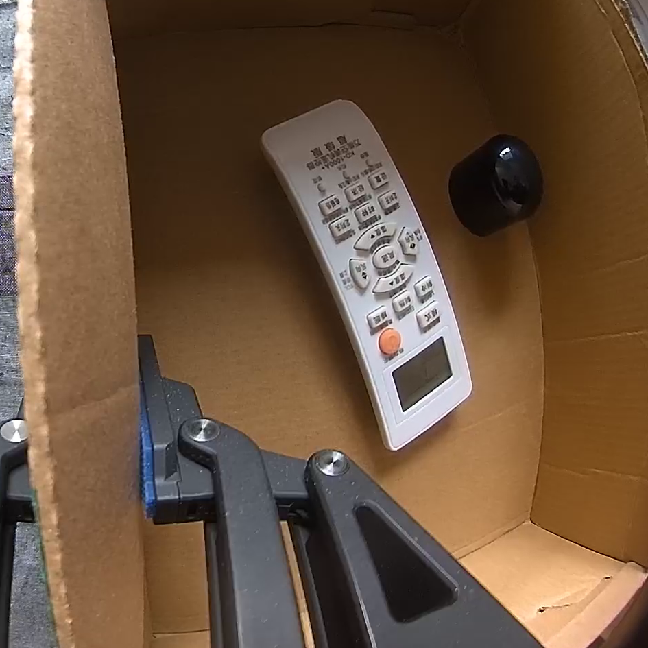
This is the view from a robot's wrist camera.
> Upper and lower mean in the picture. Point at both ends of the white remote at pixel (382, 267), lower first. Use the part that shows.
(431, 436) and (305, 108)
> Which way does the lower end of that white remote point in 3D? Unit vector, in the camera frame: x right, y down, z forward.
(0.38, 0.90, 0.21)
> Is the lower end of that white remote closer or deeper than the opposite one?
Deeper.
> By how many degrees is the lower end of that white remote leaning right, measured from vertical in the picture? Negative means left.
21
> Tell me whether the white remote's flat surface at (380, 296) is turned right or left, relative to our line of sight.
Right.
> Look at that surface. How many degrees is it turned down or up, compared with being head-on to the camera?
1 degree down.
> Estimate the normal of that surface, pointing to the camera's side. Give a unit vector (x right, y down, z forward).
(0.36, 0.07, -0.93)
